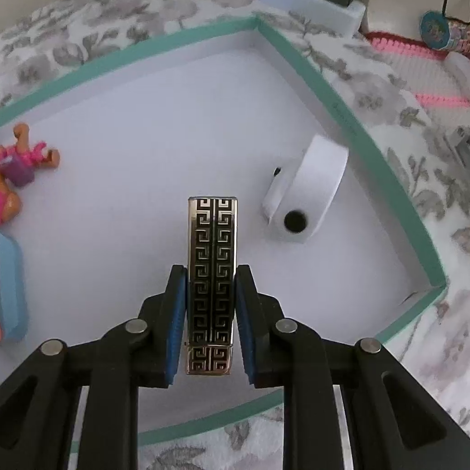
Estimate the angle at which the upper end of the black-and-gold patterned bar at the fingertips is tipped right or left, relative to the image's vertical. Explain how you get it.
Ends: upper (213,196); lower (207,375)
Result: 2 degrees right.

